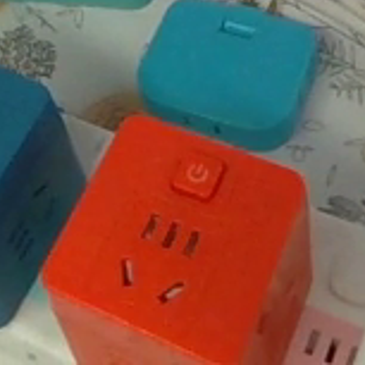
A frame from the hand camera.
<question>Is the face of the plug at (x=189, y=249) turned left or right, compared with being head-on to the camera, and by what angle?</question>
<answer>left by 7 deg</answer>
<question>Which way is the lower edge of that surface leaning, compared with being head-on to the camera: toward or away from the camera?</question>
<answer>toward the camera</answer>
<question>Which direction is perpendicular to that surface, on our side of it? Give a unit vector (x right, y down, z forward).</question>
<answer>[-0.11, -0.48, -0.87]</answer>
